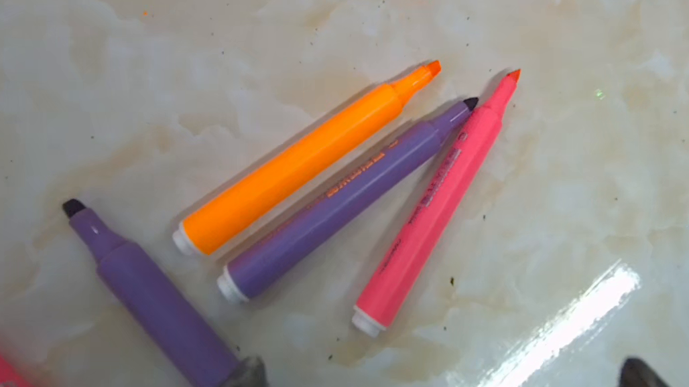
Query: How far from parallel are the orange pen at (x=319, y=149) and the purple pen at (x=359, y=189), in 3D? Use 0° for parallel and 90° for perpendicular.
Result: 1 degree
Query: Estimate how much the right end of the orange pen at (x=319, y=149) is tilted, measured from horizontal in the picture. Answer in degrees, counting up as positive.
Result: 35
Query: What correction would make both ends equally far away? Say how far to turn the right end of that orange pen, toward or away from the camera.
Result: turn it toward the camera by 5 degrees
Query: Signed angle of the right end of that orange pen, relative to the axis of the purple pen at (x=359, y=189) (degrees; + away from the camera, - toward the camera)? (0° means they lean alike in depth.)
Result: 0
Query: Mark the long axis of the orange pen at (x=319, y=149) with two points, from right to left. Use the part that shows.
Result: (x=440, y=64) and (x=178, y=248)
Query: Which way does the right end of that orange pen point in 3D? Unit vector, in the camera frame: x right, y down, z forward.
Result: (0.81, -0.58, 0.07)
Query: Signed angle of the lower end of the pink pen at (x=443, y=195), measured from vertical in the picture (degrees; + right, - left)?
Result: -30
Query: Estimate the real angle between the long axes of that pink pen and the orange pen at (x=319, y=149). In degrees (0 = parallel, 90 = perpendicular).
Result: 20 degrees
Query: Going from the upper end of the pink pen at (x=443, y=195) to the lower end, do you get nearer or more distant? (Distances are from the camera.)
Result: nearer
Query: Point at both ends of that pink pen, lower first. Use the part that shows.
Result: (x=363, y=332) and (x=516, y=68)
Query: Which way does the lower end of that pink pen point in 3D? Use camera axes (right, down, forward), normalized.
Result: (-0.57, 0.82, -0.10)
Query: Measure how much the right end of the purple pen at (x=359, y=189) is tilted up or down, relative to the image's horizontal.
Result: up by 38 degrees
